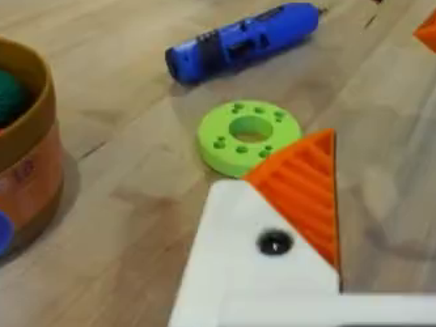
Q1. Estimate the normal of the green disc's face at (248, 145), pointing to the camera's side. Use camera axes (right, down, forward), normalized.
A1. [-0.02, -0.73, -0.68]

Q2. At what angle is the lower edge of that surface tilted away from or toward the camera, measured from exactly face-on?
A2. toward by 49 deg

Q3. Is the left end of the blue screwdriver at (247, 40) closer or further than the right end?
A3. closer

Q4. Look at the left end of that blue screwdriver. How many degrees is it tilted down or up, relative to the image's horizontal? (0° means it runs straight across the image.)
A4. down by 21 deg

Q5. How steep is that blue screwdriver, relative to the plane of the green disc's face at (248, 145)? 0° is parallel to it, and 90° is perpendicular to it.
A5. 2 deg

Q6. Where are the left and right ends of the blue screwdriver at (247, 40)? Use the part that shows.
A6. (169, 71) and (322, 11)

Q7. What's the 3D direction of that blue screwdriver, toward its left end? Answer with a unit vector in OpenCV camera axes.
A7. [-0.78, 0.46, -0.42]

